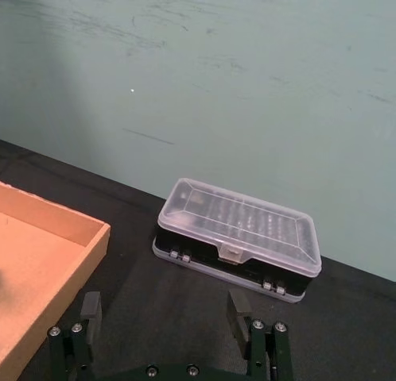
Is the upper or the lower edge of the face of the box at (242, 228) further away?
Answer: the upper edge
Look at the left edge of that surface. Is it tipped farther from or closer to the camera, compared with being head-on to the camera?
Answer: closer to the camera
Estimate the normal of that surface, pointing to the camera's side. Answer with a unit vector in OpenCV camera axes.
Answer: (0.23, -0.81, -0.54)
